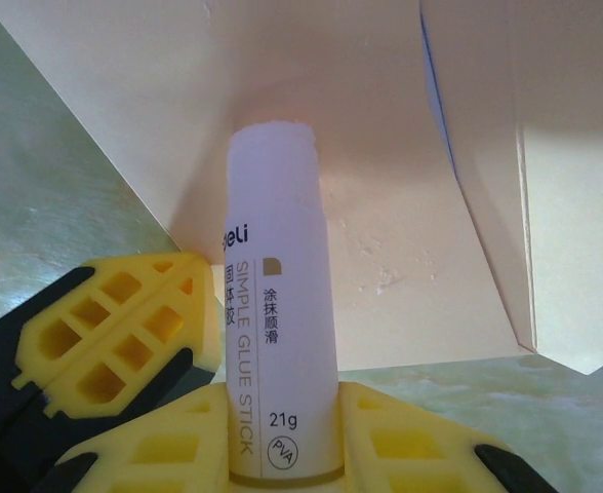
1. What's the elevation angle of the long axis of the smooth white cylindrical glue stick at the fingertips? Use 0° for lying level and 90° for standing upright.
58°
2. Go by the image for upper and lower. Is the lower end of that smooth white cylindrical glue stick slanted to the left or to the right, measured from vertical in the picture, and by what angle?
right by 3°
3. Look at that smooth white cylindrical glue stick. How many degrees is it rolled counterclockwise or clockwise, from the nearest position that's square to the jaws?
CCW by 3°
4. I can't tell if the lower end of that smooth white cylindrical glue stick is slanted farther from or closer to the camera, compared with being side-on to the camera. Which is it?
closer
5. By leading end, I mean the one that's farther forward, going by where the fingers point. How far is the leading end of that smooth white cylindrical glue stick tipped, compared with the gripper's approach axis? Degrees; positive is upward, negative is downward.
49
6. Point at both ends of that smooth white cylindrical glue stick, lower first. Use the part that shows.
(286, 484) and (266, 122)
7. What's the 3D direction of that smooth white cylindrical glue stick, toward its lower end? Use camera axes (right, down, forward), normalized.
[0.07, 0.96, -0.28]
